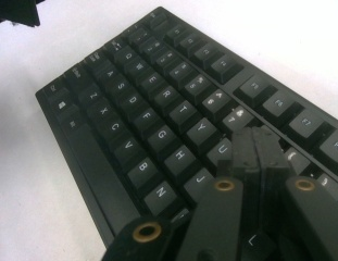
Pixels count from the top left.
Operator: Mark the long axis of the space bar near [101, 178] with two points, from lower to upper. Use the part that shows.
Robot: [127, 226] and [75, 128]
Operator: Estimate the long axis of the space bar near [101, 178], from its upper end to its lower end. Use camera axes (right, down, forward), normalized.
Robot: x=0.50, y=0.59, z=-0.63
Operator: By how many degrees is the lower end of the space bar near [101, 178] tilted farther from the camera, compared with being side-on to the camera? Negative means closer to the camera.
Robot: -40
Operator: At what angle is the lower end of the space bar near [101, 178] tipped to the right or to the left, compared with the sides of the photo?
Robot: 28° to the right
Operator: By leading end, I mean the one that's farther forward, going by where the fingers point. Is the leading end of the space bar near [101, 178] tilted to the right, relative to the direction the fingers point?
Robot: no
